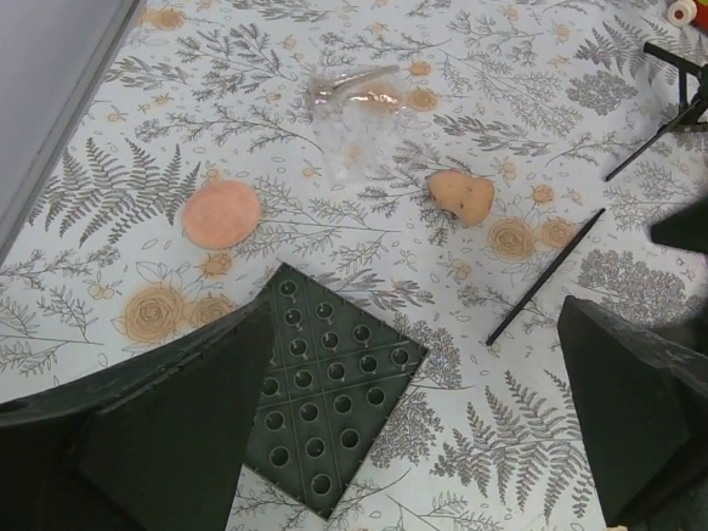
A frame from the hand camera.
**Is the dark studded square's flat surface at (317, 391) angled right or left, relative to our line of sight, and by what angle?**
Left by 4 degrees

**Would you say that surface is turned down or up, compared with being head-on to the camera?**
Up

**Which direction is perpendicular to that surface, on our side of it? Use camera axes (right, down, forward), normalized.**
(0.00, -0.41, -0.91)

